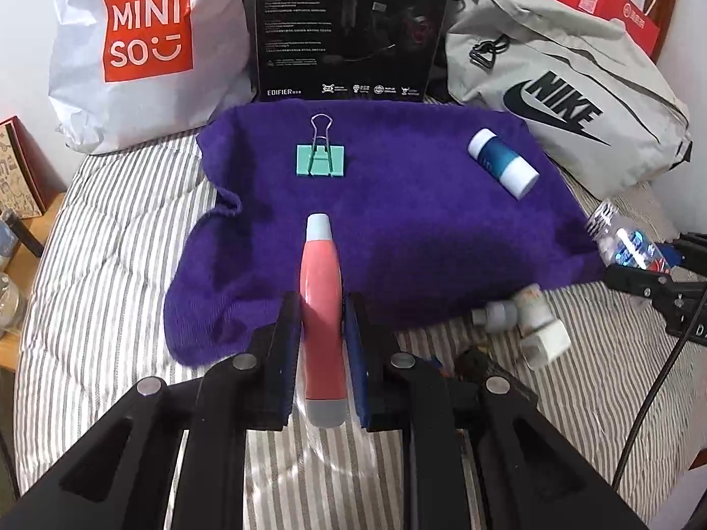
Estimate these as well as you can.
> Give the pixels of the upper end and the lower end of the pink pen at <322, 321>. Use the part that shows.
<320, 213> and <324, 428>
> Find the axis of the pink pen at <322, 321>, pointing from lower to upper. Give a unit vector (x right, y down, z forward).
[-0.06, -0.94, 0.34]
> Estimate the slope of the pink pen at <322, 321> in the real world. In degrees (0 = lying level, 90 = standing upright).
9 degrees
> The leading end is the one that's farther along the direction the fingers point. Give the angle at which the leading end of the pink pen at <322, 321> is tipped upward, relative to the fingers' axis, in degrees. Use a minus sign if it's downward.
47
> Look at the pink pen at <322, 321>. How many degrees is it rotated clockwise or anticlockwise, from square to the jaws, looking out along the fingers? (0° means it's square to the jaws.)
anticlockwise by 1 degree
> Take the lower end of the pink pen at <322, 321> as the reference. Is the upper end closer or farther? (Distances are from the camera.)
farther
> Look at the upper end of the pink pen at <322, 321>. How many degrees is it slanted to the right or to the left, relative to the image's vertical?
to the left by 1 degree
